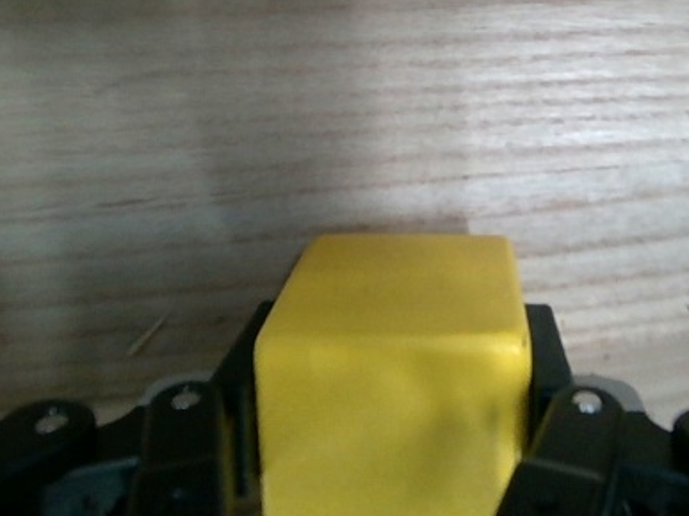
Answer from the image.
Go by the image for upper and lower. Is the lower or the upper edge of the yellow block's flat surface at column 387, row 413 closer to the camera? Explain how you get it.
Normal (right, down, forward): x=-0.15, y=0.35, z=-0.92
Result: the upper edge
